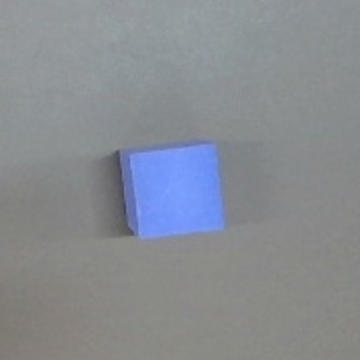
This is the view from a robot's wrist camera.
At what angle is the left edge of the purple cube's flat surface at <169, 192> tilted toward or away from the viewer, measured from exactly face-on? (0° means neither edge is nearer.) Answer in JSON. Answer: {"direction": "toward", "degrees": 9}
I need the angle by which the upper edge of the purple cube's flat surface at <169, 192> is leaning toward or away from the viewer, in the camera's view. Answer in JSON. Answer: {"direction": "toward", "degrees": 5}
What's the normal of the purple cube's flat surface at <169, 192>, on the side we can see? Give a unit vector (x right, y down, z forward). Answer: [0.17, 0.06, -0.98]
